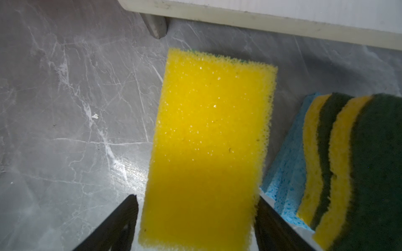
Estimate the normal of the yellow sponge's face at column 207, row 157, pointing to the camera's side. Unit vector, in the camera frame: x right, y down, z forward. x=0.01, y=-0.03, z=-1.00
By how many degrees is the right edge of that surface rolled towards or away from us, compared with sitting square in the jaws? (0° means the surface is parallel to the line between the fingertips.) 2 degrees towards
